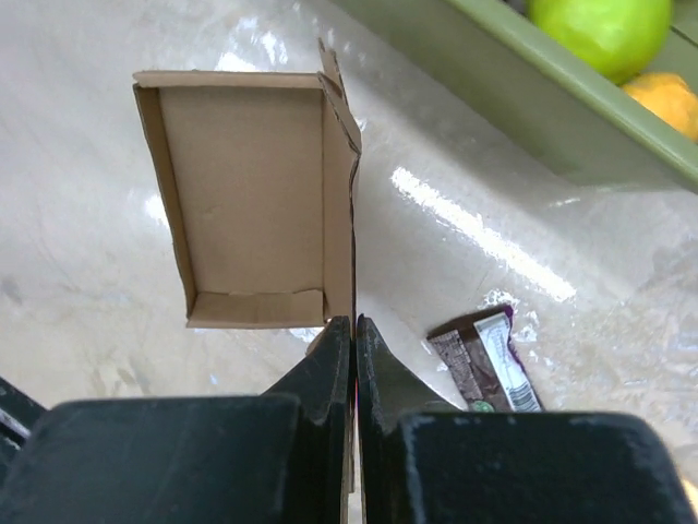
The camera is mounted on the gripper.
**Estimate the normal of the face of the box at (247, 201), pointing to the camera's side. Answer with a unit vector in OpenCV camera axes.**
[0.12, 0.52, -0.84]

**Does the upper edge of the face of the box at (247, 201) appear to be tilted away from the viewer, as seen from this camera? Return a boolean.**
False

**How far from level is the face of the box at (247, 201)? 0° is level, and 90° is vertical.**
30°

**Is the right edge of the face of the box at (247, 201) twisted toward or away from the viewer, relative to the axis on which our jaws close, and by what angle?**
Away by 8°

